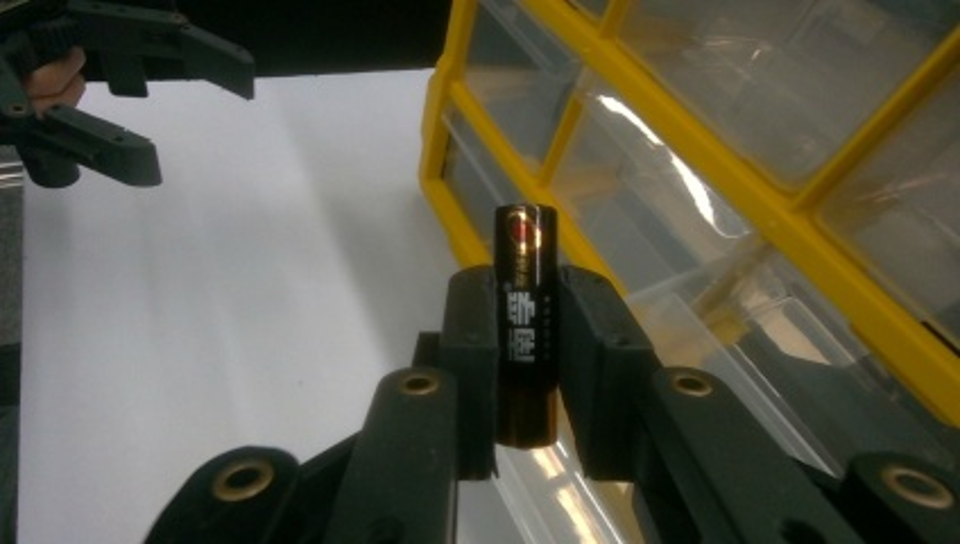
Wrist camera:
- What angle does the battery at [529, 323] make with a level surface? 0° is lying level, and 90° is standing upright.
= 32°.
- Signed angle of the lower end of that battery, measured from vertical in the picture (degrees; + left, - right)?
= 0
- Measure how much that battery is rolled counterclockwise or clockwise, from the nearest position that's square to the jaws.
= 0°.
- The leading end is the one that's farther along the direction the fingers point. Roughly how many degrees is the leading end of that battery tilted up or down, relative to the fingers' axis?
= 66° up.
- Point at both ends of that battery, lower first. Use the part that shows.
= [529, 447] and [528, 205]
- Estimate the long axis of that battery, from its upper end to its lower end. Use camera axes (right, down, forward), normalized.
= x=-0.01, y=0.99, z=-0.11
